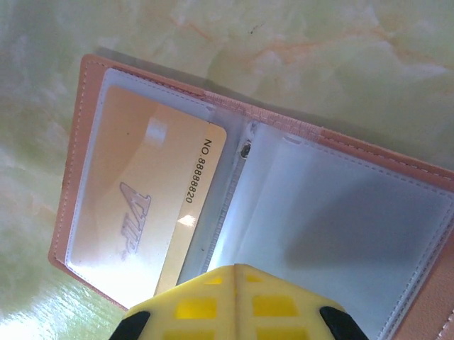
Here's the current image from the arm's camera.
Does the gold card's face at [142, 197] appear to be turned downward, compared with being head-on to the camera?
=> yep
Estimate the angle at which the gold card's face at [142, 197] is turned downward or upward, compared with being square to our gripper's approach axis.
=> up by 18 degrees
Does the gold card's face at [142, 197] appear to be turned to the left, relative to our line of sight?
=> yep
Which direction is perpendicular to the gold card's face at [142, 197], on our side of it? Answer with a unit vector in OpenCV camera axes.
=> x=-0.37, y=0.12, z=-0.92
